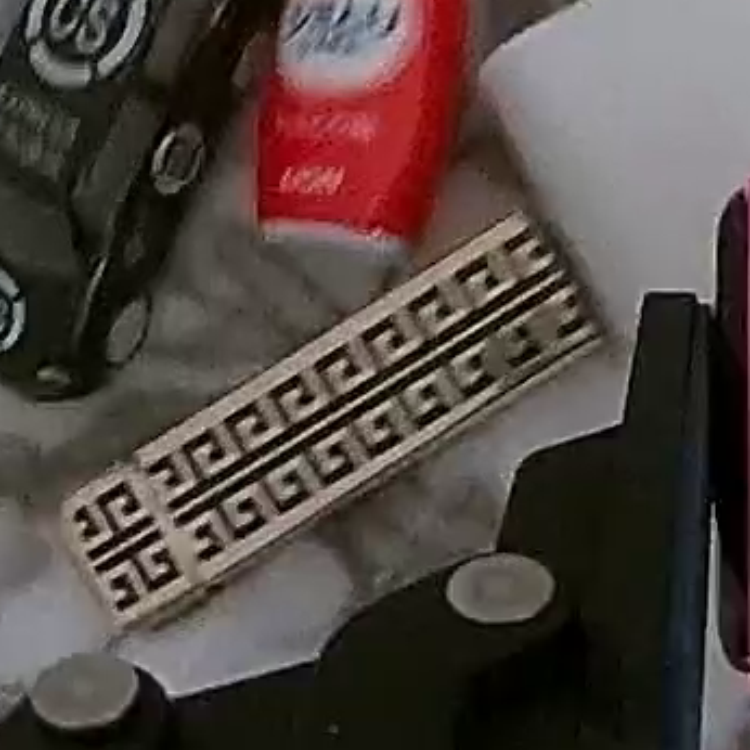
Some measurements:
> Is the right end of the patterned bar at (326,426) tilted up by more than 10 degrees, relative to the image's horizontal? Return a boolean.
true
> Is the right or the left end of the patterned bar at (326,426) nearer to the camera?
the right end
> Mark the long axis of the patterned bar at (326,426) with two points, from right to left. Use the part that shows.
(566,266) and (86,580)
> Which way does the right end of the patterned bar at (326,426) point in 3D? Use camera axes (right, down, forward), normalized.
[0.82, -0.55, -0.17]
